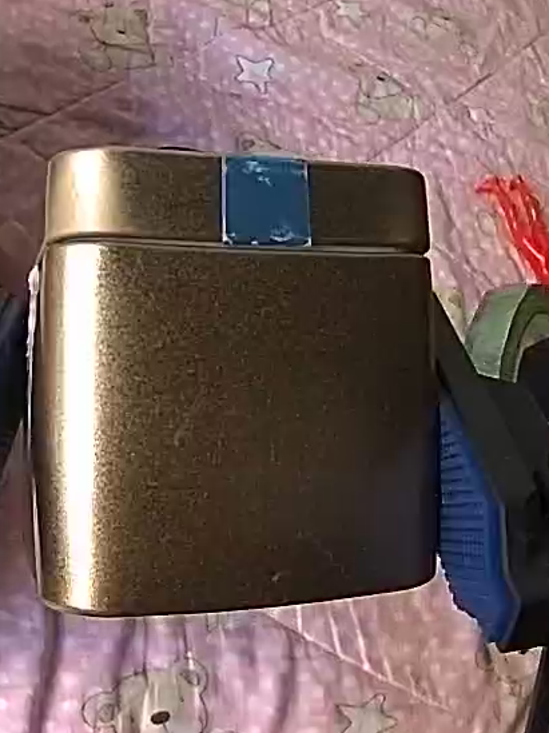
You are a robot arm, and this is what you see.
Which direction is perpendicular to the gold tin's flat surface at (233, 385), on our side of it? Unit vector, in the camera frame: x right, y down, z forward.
[0.32, 0.01, -0.95]

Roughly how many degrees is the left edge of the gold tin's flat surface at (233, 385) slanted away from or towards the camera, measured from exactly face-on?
16° towards

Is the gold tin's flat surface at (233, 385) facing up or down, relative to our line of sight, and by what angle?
2° down

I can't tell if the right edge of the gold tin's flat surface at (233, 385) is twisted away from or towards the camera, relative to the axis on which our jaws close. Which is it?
away

